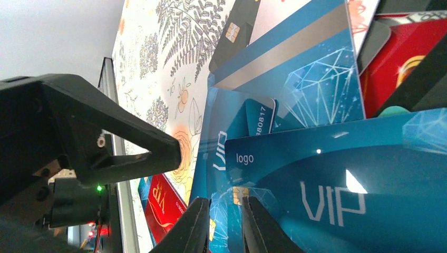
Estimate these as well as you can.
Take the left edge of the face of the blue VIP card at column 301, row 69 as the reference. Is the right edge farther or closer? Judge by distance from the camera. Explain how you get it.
Normal (right, down, forward): (-0.81, -0.12, -0.58)
Result: closer
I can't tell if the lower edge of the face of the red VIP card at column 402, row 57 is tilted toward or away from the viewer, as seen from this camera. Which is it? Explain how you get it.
Normal (right, down, forward): (-0.80, -0.12, -0.58)
Result: toward
